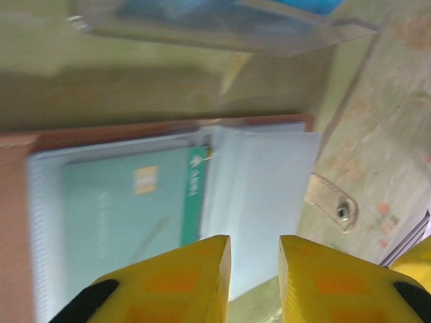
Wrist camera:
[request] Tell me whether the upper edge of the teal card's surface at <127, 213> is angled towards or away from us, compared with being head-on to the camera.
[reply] Towards us.
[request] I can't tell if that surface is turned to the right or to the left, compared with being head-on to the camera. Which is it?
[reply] To the right.
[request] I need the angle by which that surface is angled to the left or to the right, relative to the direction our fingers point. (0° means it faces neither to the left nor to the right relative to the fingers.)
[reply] 43° to the right.
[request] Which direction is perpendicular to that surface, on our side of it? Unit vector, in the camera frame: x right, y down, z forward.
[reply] x=0.58, y=0.38, z=-0.72
